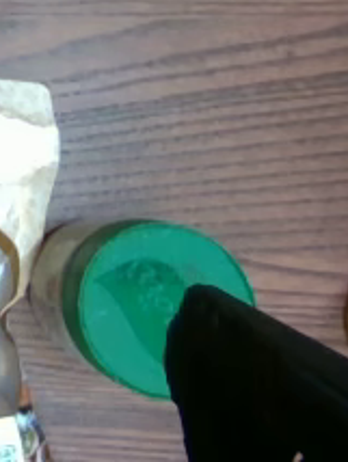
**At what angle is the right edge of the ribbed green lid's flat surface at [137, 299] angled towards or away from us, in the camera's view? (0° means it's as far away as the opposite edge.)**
Away by 20°

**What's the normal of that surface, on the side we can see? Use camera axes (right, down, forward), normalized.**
(0.39, 0.02, -0.92)

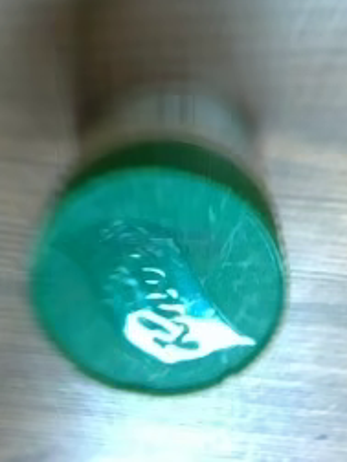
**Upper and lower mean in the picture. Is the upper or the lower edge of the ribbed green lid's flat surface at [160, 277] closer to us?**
Upper

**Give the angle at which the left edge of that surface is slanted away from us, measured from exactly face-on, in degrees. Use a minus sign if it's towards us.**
4

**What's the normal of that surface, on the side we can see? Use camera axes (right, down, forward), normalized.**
(-0.04, 0.38, -0.92)

